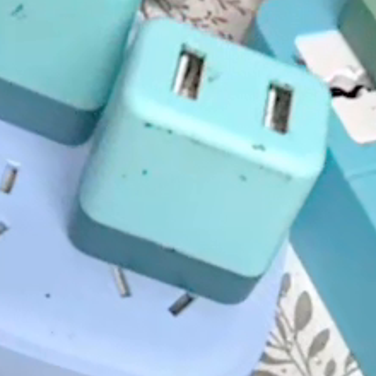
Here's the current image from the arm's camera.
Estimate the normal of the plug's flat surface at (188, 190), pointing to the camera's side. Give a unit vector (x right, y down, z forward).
(-0.18, 0.70, -0.69)
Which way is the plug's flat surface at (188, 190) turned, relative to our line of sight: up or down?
Down.
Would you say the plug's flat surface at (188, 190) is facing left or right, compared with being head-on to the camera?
Left.
